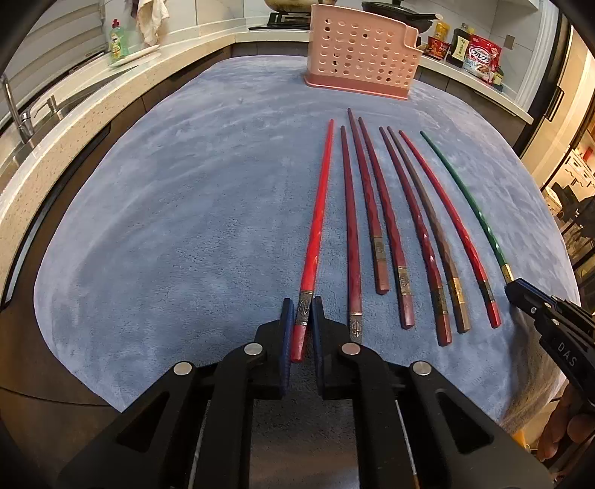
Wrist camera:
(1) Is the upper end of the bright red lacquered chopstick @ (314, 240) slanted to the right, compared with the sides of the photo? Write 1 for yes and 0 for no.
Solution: 1
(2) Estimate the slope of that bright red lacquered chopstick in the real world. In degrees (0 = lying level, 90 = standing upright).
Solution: 0 degrees
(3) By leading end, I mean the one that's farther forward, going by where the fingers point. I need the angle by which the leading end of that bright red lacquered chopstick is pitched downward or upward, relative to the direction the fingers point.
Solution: 43 degrees up
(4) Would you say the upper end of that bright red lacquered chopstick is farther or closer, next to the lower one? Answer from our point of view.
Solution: farther
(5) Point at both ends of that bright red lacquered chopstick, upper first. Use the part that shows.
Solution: (331, 119) and (294, 361)
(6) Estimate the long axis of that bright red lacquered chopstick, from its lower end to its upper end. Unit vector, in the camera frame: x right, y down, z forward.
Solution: [0.17, -0.84, 0.52]
